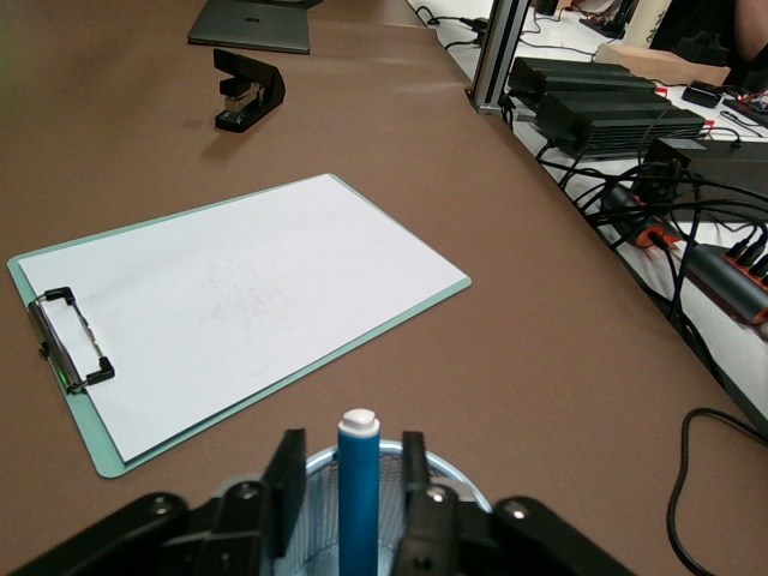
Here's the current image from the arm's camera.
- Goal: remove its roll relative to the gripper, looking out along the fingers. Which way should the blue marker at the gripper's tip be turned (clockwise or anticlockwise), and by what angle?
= Turn it 2° anticlockwise
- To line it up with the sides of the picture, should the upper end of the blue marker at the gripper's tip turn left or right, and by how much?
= Turn it 1° left
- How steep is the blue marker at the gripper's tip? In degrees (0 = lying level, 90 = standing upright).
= 47°
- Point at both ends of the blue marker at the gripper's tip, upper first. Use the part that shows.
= 360,409 and 358,575
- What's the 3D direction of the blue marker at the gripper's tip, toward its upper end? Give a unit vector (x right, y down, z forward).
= (0.02, -1.00, 0.03)
